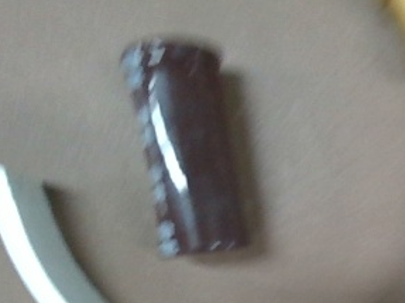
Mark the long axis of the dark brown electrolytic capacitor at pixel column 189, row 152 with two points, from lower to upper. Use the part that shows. column 207, row 252 and column 169, row 39
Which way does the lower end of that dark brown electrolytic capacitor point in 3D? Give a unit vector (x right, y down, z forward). [0.13, 0.97, -0.21]
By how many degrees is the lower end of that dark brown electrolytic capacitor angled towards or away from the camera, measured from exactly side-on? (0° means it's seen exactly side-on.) Towards by 12 deg.
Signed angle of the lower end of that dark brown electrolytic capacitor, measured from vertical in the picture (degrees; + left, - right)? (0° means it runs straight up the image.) -10
